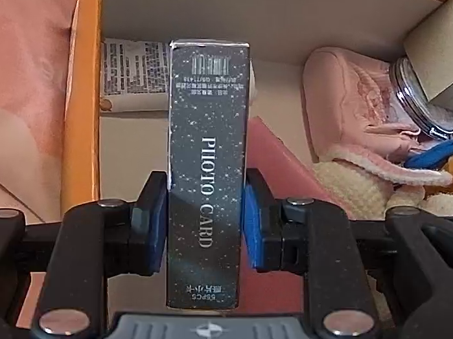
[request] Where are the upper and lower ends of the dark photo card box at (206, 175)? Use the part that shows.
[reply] (210, 39) and (201, 310)
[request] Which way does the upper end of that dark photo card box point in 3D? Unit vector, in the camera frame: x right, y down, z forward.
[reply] x=0.04, y=-0.98, z=-0.20
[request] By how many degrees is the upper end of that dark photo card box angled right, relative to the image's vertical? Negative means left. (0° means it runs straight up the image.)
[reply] 2
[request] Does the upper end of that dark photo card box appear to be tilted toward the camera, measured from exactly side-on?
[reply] Yes.
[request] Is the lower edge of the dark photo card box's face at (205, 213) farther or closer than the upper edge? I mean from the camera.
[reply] Farther.
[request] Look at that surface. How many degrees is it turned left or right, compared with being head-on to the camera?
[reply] 0 deg.
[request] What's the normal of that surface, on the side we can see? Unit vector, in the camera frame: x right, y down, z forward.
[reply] x=0.04, y=0.19, z=-0.98
